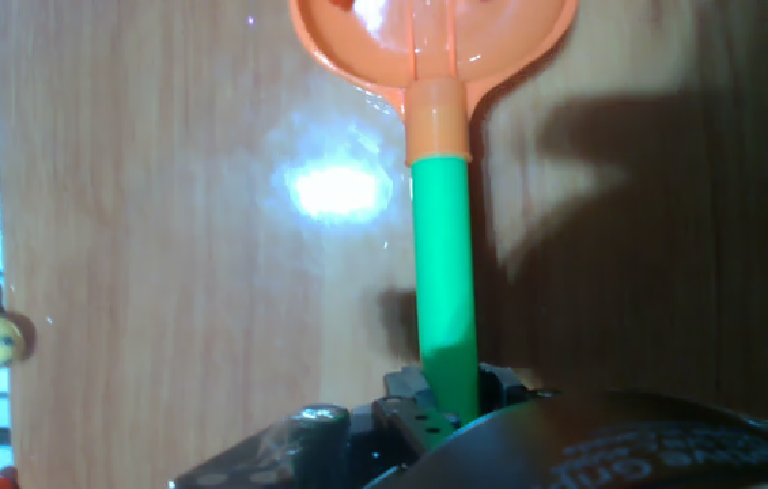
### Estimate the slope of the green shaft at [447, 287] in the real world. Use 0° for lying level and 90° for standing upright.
15°

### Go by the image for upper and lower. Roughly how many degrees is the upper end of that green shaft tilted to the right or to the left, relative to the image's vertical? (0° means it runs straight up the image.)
left by 5°

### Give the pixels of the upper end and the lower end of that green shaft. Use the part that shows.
[436, 156] and [459, 423]

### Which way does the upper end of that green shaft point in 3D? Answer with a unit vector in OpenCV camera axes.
[-0.07, -0.99, 0.14]

